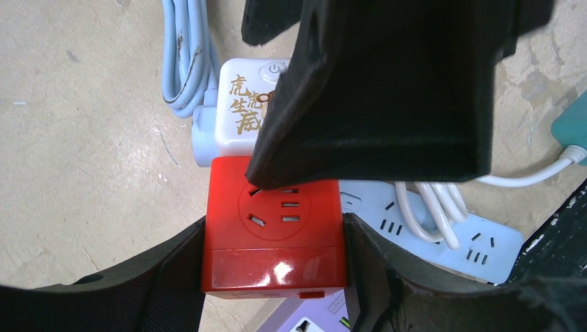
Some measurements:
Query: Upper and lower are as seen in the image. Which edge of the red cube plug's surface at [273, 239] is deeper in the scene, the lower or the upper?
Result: upper
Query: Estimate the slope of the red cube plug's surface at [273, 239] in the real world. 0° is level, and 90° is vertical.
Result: 27 deg
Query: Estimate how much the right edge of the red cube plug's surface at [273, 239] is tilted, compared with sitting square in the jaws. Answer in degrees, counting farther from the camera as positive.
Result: 1
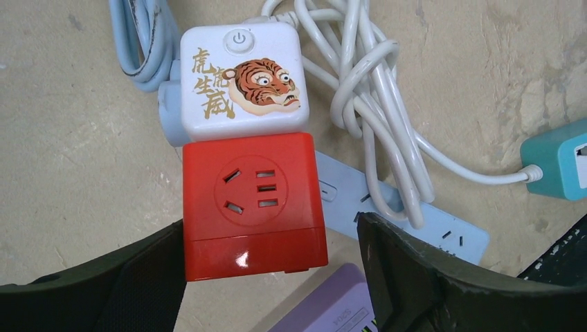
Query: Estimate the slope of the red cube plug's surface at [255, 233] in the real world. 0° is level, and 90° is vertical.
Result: 19 deg
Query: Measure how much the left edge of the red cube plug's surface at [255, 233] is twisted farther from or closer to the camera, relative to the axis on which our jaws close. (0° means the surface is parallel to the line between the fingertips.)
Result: closer by 3 deg
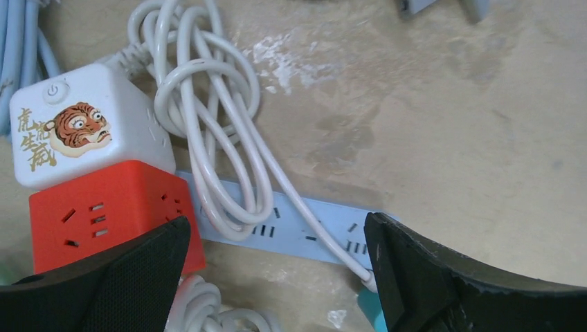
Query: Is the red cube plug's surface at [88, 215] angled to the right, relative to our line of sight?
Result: no
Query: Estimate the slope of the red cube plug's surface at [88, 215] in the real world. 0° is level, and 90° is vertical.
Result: 21 deg
